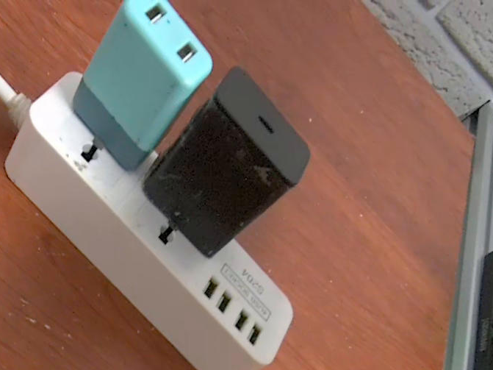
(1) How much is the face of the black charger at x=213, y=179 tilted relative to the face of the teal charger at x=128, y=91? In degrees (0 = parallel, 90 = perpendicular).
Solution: 4°
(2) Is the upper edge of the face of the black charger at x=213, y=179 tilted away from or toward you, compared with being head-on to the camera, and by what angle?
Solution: 25° toward
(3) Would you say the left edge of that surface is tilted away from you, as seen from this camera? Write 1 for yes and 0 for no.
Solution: 1
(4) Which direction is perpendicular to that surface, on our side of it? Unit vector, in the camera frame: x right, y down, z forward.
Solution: (-0.18, 0.41, -0.89)
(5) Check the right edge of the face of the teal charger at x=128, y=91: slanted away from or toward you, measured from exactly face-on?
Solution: toward
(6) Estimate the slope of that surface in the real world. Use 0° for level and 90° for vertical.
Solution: 84°
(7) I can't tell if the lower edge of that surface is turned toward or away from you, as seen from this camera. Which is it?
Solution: away
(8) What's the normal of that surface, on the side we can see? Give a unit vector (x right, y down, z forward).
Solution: (-0.24, 0.37, -0.90)
